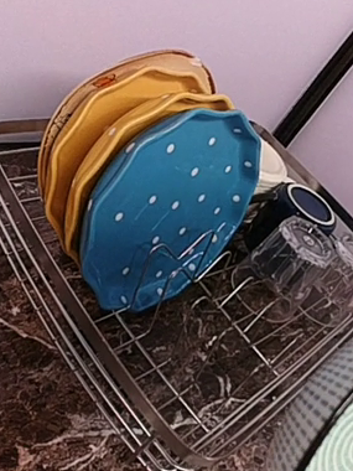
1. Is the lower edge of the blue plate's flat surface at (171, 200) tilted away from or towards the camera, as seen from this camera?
Away
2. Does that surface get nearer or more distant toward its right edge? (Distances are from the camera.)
More distant
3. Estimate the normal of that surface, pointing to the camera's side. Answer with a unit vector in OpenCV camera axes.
[0.67, 0.53, -0.52]
